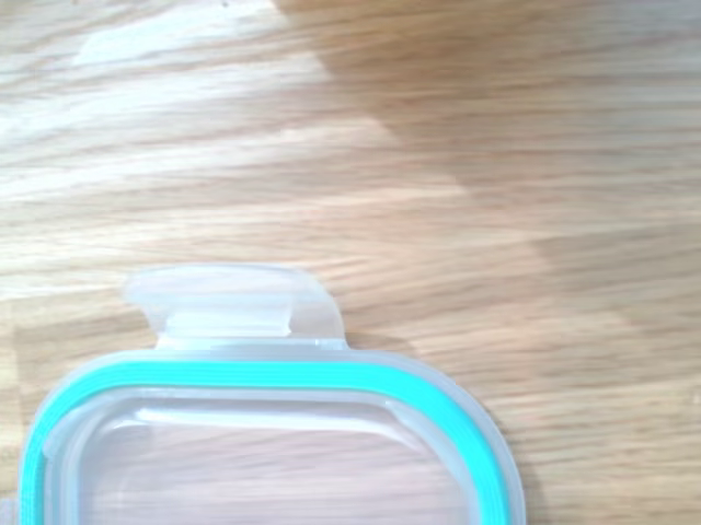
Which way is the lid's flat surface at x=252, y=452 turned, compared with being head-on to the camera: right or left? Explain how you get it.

Normal (right, down, forward): x=-0.24, y=-0.01, z=-0.97
Result: left

